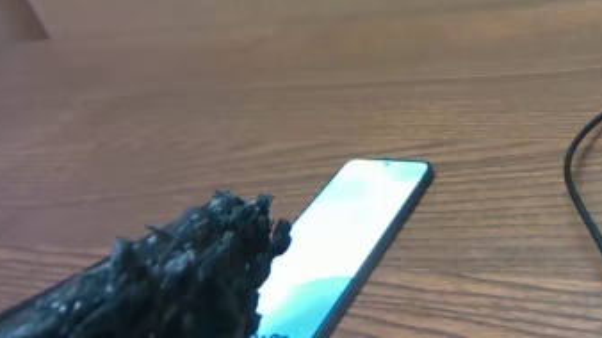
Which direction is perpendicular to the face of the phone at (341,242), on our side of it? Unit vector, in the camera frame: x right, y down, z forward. [-0.39, -0.78, -0.50]
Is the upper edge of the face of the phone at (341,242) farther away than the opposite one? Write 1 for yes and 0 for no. 1
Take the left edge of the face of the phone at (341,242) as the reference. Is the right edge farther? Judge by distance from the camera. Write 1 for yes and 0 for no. 0
